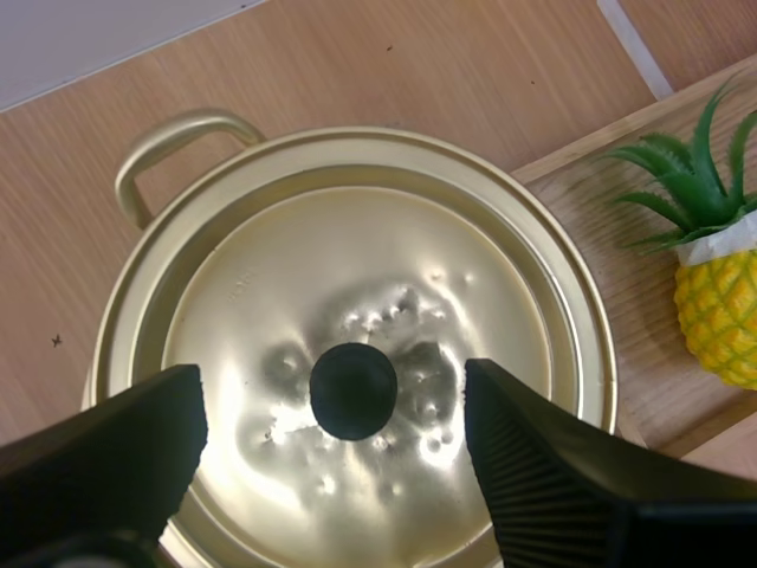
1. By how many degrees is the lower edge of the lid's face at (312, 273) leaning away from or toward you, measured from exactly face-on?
11° toward
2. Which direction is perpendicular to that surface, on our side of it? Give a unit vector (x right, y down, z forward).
[0.01, -0.17, -0.99]
